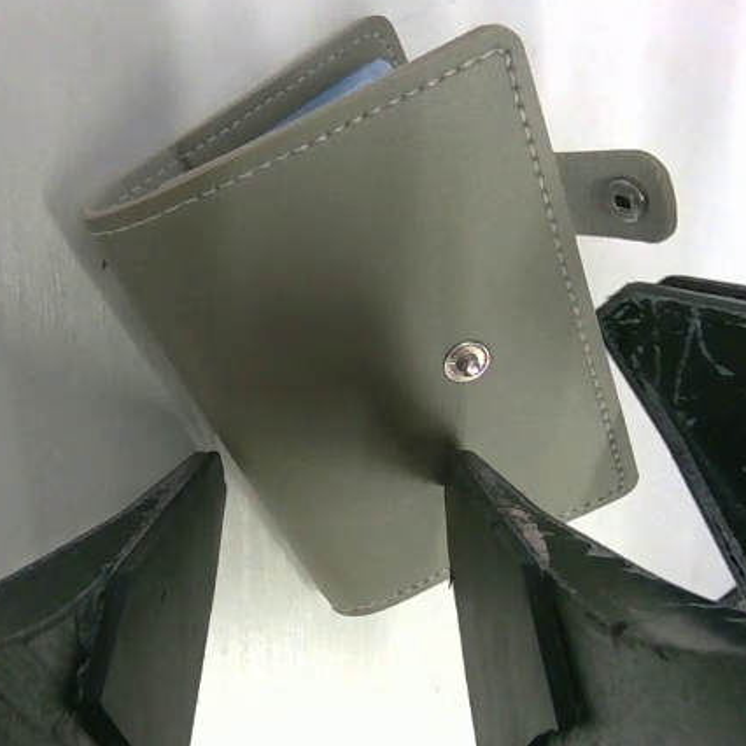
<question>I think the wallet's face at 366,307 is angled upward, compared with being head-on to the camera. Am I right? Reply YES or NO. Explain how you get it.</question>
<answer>Normal (right, down, forward): [0.20, 0.49, -0.85]
Result: NO</answer>
